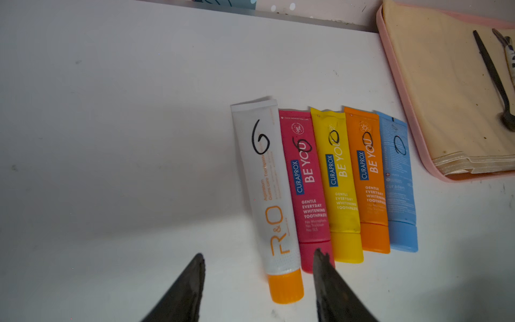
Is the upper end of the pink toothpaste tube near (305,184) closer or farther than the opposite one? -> farther
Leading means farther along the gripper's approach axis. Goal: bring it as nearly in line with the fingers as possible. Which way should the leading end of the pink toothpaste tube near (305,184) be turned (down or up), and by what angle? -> turn it 41° down
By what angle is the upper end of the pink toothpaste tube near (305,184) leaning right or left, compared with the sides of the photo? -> 10° left
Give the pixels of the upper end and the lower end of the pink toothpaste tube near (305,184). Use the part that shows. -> (292,107) and (321,272)
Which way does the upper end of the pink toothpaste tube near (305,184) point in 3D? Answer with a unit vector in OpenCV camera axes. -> x=-0.08, y=-0.93, z=0.37
